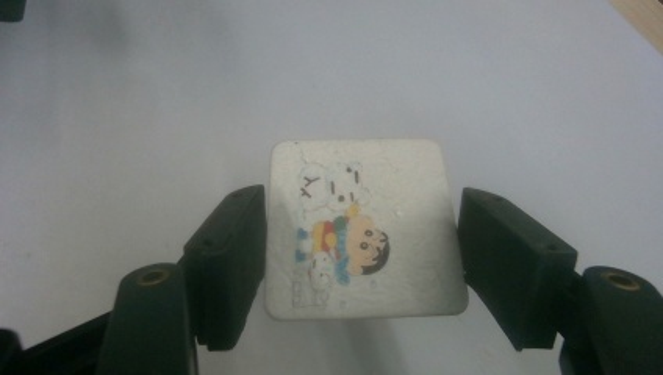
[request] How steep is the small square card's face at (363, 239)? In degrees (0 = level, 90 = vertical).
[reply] 6°
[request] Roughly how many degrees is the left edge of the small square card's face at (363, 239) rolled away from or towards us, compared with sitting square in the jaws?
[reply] 0°
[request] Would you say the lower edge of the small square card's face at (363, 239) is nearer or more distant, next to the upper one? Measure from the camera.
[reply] Nearer
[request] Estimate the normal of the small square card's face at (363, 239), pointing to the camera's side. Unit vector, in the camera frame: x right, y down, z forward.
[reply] (0.02, -0.41, -0.91)
